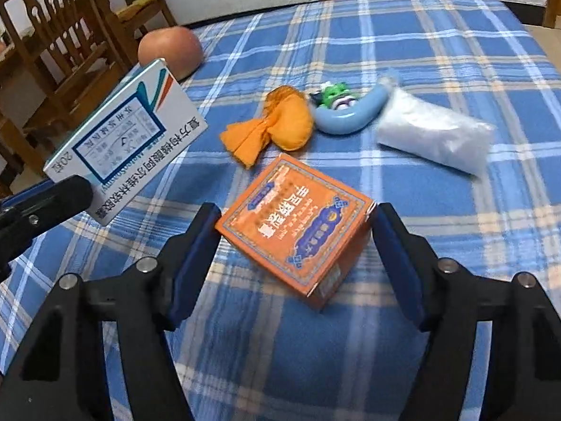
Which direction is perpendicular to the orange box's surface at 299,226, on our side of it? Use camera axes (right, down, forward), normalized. [-0.19, -0.47, -0.86]
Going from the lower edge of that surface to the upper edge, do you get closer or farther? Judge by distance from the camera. Farther
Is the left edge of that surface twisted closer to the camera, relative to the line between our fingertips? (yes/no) No
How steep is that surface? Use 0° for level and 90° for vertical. 6 deg
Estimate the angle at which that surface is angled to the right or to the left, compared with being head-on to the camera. Left by 9 deg
